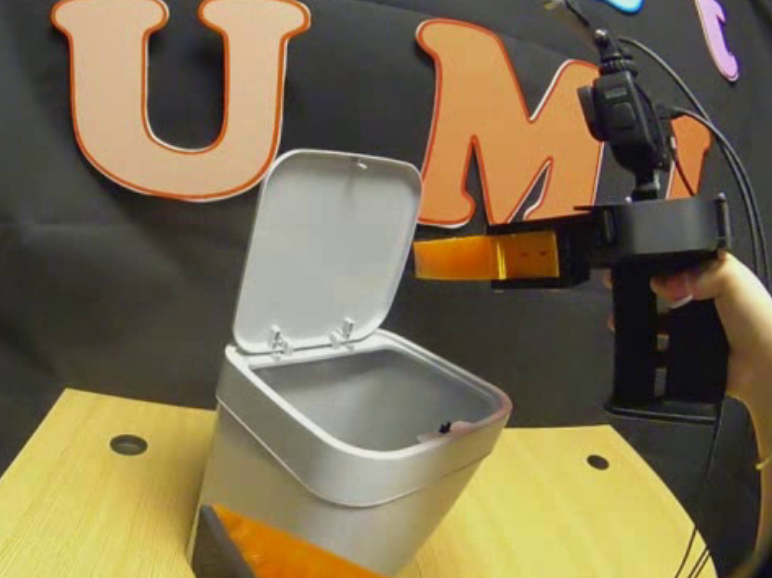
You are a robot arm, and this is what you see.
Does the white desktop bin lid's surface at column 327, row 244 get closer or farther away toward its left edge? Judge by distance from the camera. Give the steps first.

Normal (right, down, forward): (0.67, 0.43, -0.60)
Result: closer

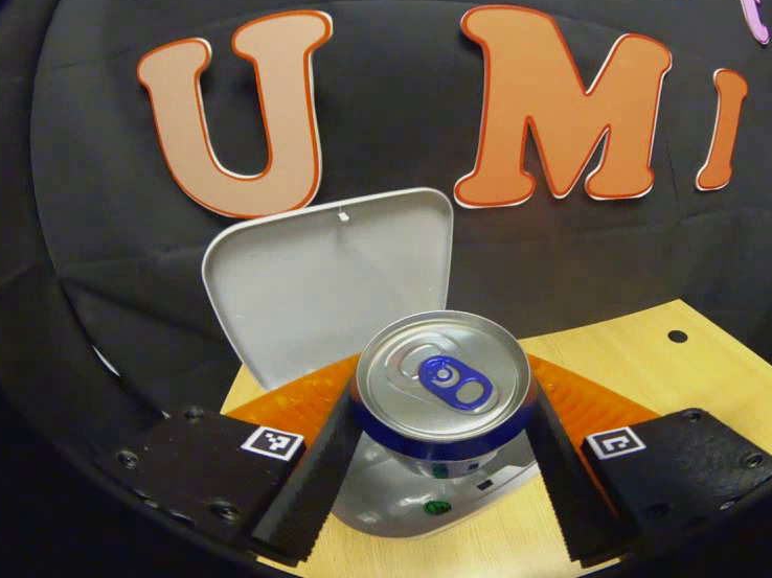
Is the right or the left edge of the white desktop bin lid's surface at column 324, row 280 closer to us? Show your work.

Normal (right, down, forward): (0.50, 0.55, -0.67)
Result: left

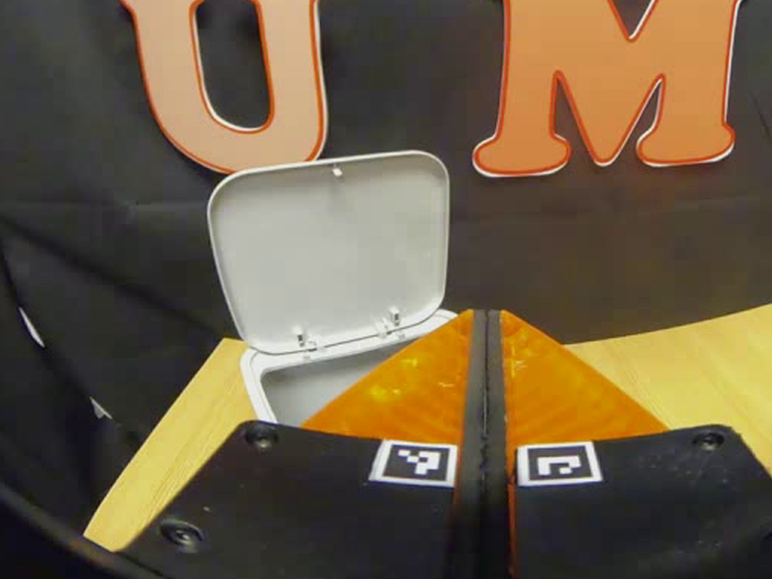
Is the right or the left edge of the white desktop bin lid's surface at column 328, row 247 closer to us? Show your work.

Normal (right, down, forward): (0.40, 0.57, -0.72)
Result: left

